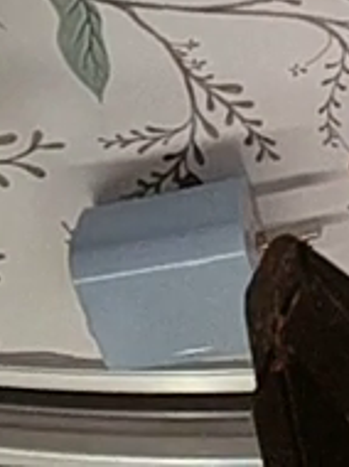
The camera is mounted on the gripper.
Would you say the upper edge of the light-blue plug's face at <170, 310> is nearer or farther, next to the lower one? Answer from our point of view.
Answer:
Nearer.
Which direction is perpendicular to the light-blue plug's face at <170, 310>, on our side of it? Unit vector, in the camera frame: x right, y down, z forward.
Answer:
[-0.05, 0.65, -0.76]
